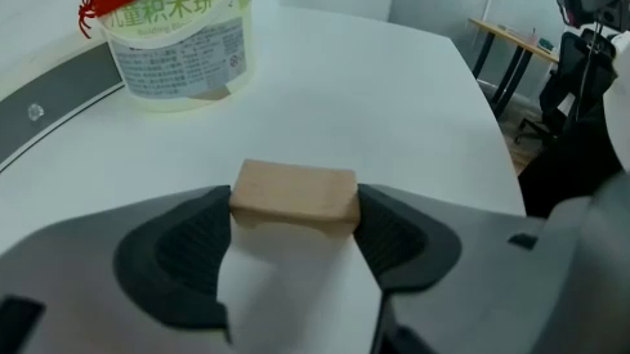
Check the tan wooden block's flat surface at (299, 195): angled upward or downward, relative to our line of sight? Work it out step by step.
Normal (right, down, forward): x=0.11, y=-0.50, z=-0.86
Result: Upward
